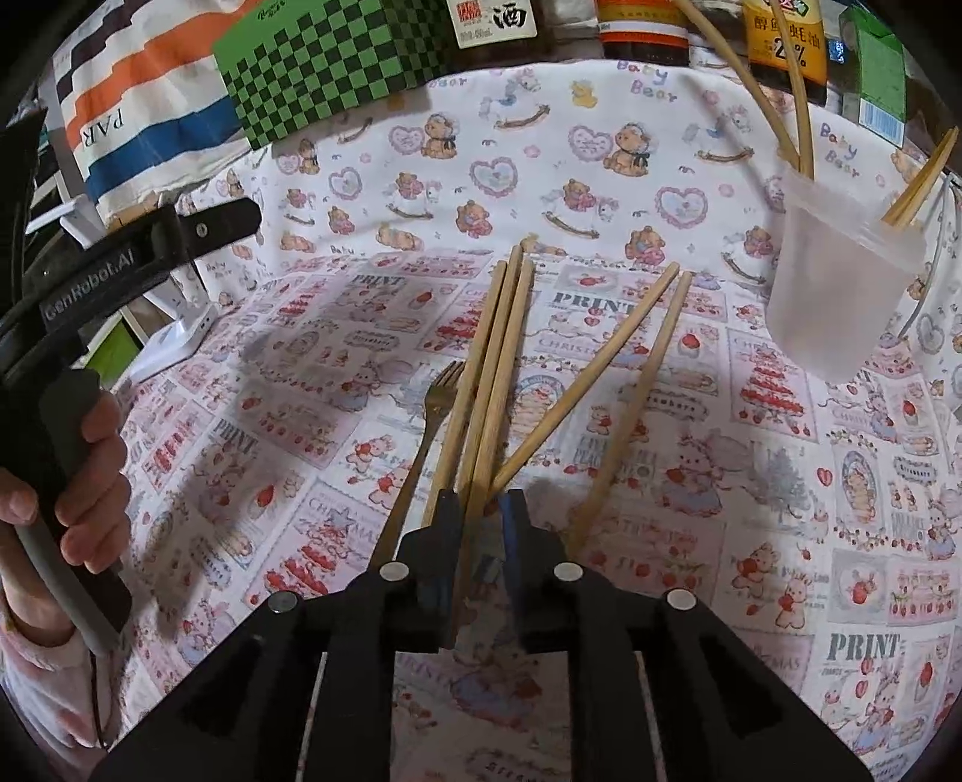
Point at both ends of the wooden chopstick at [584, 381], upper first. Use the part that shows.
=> [676, 263] and [485, 495]
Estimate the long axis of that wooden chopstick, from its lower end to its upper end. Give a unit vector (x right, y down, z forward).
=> (0.65, -0.63, 0.43)
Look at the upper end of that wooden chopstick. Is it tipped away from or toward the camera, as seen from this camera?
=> away
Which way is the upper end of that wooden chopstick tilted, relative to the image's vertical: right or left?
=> right
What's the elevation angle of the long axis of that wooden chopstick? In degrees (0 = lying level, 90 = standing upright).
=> 0°
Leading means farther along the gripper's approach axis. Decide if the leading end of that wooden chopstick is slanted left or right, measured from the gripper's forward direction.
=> right
